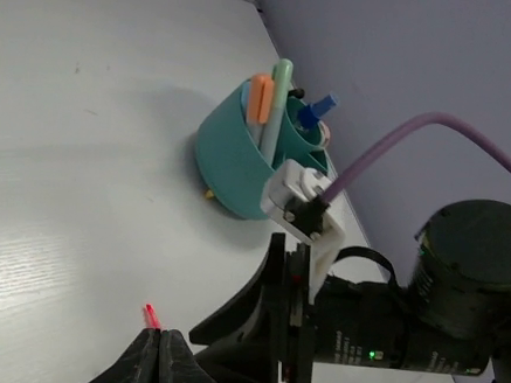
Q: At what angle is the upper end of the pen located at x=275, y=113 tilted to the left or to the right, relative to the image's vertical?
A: right by 13°
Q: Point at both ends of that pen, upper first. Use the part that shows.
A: x=288, y=59 and x=264, y=164
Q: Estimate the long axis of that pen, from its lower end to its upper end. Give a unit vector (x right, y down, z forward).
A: (0.21, -0.97, -0.08)
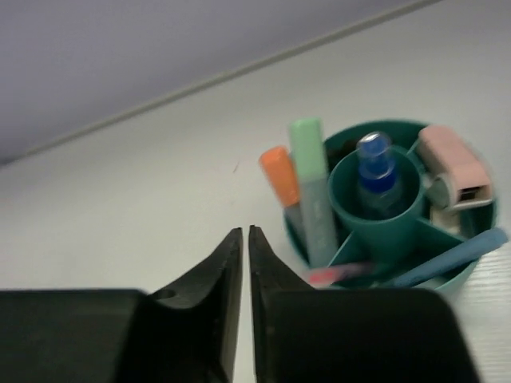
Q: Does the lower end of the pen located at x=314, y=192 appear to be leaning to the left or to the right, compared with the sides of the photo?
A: right
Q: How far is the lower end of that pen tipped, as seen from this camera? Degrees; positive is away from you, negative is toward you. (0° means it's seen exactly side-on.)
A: 9
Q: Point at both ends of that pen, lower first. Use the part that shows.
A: x=324, y=266 and x=303, y=119
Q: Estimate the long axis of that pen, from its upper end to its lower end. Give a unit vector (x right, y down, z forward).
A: (0.16, 0.98, 0.12)
